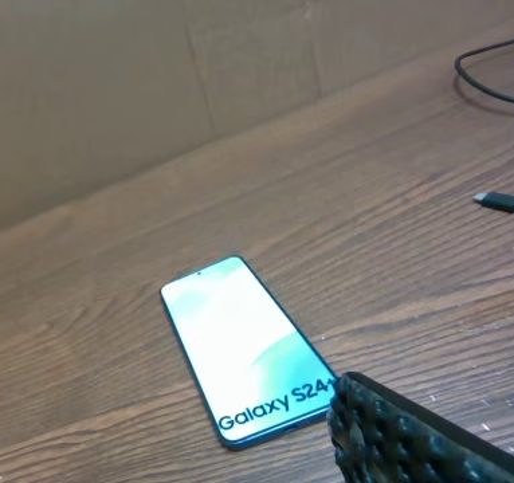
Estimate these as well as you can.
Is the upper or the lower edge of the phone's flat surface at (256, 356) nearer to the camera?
lower

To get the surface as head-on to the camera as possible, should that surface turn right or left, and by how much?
turn it 13° right

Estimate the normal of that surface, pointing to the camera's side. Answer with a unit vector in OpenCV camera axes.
x=-0.20, y=-0.79, z=-0.58

